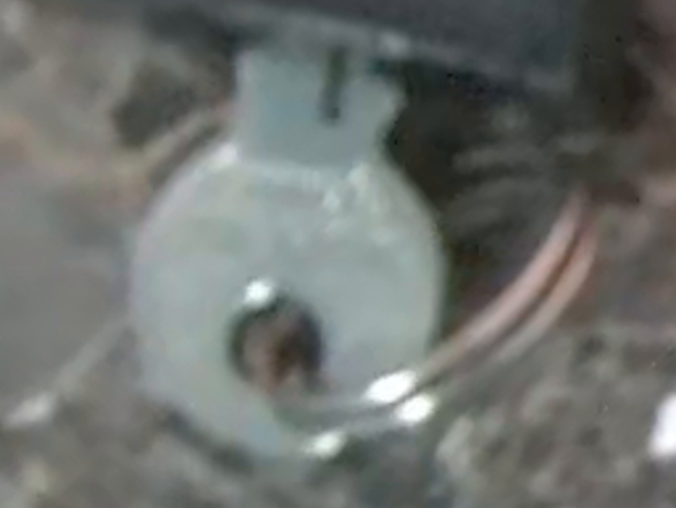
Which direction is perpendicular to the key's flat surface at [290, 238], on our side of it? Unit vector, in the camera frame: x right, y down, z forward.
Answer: (-0.50, -0.10, -0.86)
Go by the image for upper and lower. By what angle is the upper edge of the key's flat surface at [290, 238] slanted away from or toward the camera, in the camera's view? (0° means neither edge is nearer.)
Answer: away by 7°
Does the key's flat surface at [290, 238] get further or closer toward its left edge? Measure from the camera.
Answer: further
